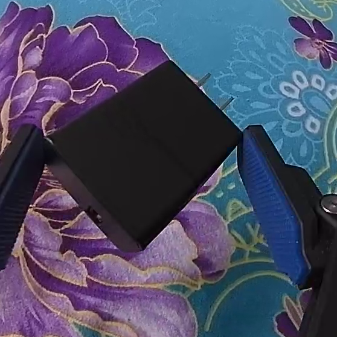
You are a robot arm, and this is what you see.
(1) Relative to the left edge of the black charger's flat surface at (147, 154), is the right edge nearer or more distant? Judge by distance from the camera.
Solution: More distant
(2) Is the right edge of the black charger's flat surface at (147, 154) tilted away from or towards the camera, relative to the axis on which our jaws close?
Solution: Away from the camera
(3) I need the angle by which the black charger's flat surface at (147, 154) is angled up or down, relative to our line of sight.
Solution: 20 deg up
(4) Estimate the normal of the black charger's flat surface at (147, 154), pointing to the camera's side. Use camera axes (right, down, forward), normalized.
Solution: [0.31, -0.30, -0.90]
